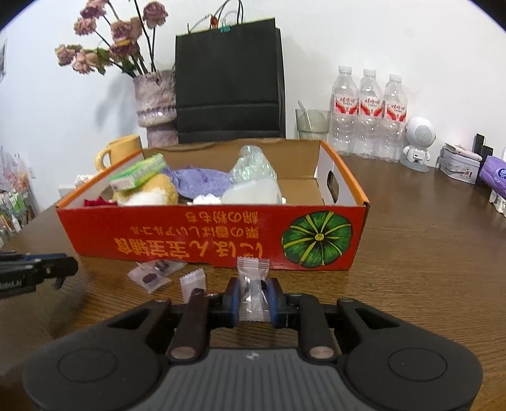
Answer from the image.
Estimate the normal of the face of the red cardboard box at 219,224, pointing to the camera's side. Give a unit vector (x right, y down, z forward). x=-0.10, y=0.51, z=-0.85
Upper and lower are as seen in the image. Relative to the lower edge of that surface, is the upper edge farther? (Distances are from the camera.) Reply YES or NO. NO
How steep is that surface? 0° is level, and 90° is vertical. 87°.
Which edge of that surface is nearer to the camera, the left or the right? The right edge.
